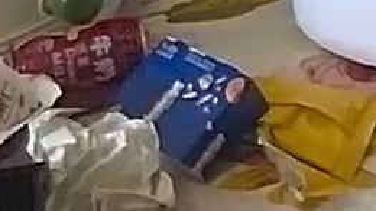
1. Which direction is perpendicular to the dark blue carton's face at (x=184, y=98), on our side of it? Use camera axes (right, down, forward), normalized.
(-0.52, -0.61, -0.60)
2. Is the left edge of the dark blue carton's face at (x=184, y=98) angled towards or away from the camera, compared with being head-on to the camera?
Away from the camera
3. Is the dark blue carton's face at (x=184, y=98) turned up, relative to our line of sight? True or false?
True
